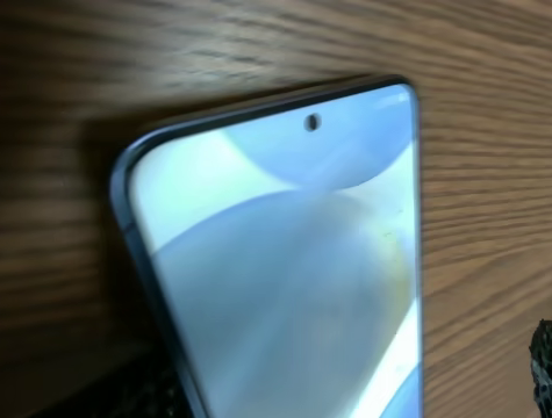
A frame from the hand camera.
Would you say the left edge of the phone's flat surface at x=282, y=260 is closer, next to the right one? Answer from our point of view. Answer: Yes
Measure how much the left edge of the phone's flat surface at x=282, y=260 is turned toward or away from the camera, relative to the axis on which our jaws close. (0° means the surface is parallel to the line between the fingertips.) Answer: Toward by 37°
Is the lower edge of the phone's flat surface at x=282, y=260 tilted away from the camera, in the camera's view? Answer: Yes
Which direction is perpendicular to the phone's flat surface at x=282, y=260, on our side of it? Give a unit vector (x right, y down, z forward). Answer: [0.42, 0.25, -0.87]
